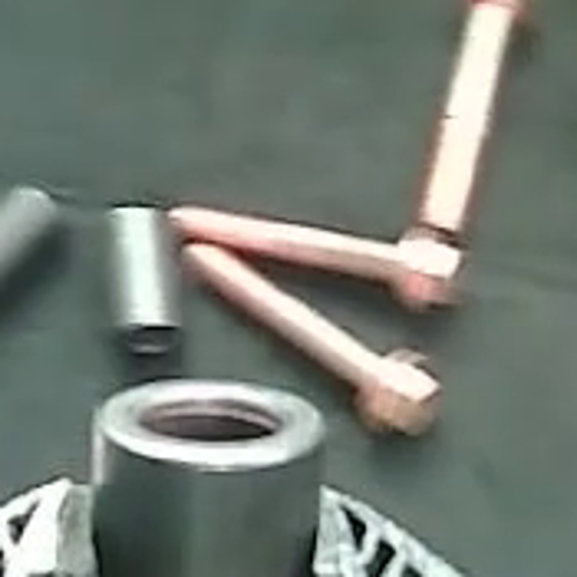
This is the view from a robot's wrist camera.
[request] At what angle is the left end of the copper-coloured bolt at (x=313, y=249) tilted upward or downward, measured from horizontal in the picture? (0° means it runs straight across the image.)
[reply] 12 degrees up
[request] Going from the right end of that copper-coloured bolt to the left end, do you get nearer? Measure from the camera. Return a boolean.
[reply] false
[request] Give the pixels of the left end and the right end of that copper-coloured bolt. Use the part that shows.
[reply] (x=169, y=218) and (x=457, y=279)
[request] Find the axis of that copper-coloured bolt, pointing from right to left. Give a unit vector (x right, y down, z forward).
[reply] x=-0.91, y=-0.20, z=0.37
